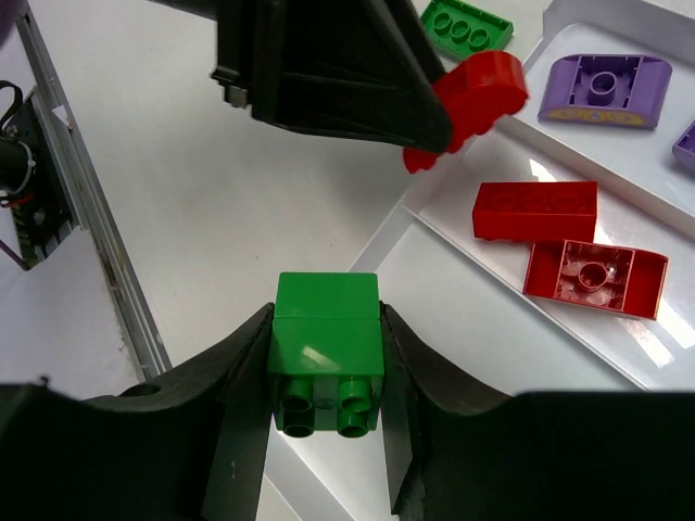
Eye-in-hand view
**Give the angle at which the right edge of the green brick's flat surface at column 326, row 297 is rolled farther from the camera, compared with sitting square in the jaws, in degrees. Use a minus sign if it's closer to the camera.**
0

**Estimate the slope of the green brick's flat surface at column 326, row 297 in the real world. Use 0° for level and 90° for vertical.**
46°

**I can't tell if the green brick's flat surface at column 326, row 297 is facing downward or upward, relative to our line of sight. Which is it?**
Up

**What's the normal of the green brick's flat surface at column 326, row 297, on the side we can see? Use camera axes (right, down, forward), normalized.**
(0.01, -0.73, -0.69)

